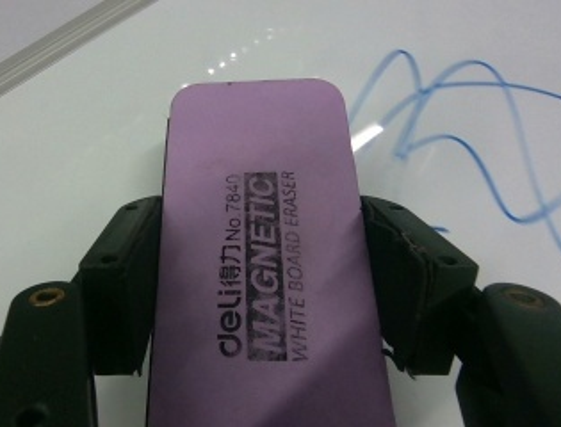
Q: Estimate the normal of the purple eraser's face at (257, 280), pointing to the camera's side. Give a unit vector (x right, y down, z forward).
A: x=0.09, y=-0.38, z=-0.92
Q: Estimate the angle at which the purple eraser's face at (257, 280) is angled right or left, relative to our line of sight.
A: 2 degrees right
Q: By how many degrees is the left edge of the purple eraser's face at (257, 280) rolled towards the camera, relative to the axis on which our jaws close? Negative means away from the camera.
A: -3
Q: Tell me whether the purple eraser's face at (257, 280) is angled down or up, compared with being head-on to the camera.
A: up
